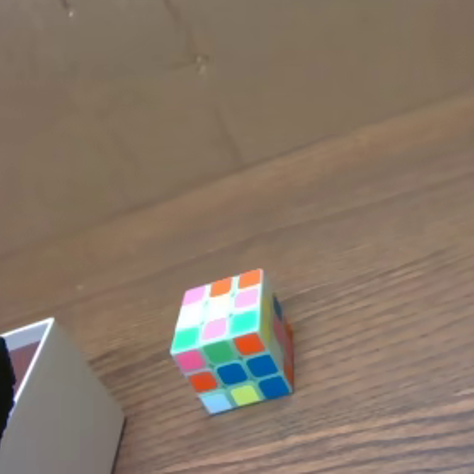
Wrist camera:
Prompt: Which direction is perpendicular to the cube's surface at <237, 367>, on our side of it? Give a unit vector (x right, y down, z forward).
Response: x=-0.08, y=0.56, z=-0.82

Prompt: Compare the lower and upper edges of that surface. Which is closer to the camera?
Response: The upper edge.

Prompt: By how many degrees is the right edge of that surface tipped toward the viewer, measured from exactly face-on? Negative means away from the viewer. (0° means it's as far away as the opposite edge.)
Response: 7

